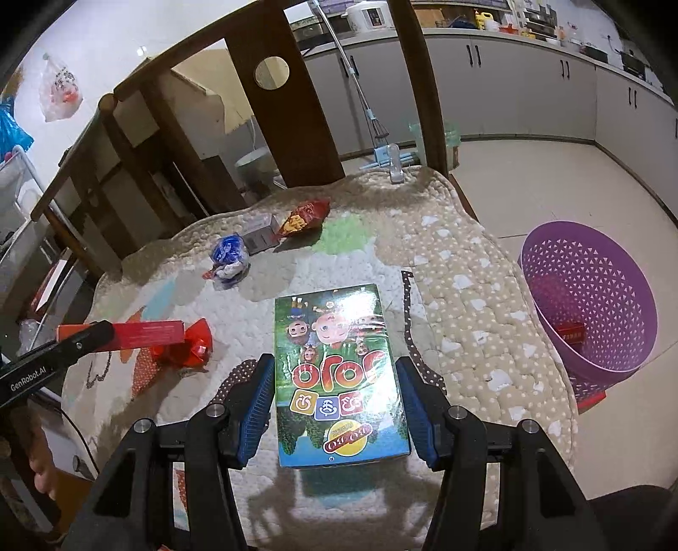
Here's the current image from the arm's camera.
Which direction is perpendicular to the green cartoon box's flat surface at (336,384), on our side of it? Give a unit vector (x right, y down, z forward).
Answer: [-0.09, -0.62, -0.78]
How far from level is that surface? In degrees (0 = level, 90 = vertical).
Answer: 13°
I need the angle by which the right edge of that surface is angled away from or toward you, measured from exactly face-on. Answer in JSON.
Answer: {"direction": "toward", "degrees": 6}
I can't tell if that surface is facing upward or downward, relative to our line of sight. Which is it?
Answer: up
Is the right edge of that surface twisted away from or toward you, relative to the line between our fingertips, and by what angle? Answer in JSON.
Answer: {"direction": "toward", "degrees": 6}
